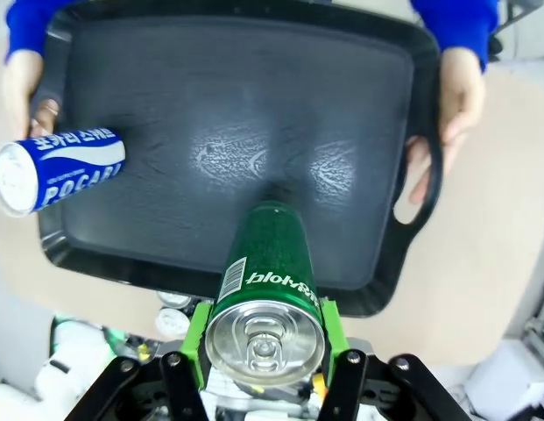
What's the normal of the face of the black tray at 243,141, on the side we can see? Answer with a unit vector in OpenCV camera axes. (-0.04, 0.28, -0.96)
